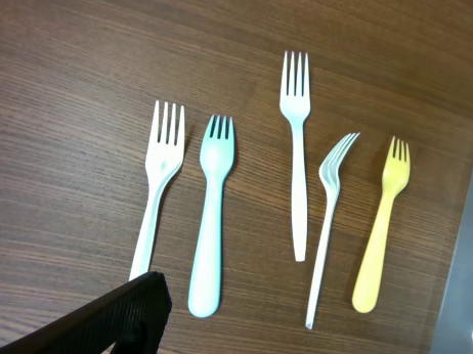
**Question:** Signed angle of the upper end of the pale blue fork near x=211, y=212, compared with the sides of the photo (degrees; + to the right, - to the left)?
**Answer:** 5

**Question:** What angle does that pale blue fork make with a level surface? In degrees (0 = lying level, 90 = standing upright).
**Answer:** 2 deg

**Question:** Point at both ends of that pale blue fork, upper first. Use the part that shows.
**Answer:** x=220, y=116 and x=203, y=316

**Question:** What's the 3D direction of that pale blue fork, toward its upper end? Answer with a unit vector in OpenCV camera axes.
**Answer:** x=0.07, y=-0.99, z=0.12

